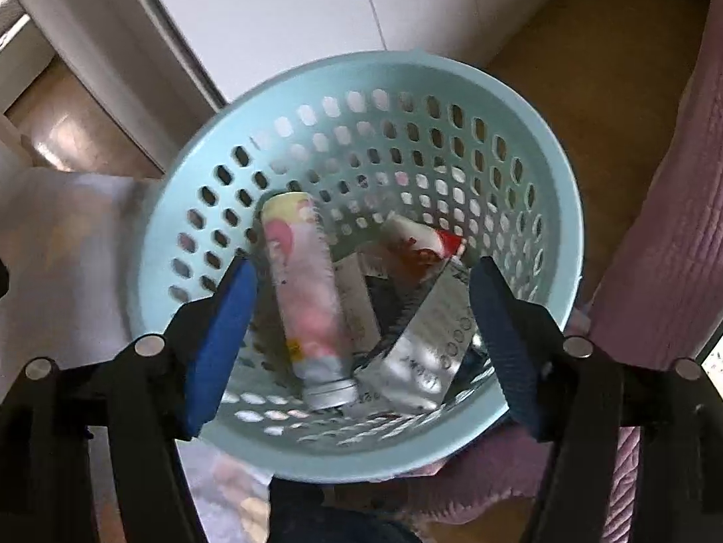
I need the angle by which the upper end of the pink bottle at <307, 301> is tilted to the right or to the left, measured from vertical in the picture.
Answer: 13° left
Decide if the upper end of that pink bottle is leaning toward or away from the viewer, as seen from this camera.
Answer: away
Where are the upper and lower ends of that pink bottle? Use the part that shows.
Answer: <285, 193> and <334, 408>
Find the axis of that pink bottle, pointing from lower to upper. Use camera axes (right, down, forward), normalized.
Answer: (-0.24, -0.95, 0.18)
